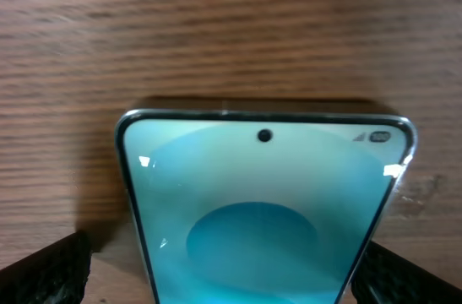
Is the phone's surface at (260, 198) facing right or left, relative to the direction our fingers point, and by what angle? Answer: left by 1 degree
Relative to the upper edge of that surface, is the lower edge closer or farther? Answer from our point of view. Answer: farther
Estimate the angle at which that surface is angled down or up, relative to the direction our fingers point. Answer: down by 6 degrees
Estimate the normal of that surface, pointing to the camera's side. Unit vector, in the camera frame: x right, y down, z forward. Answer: [0.00, 0.52, -0.85]
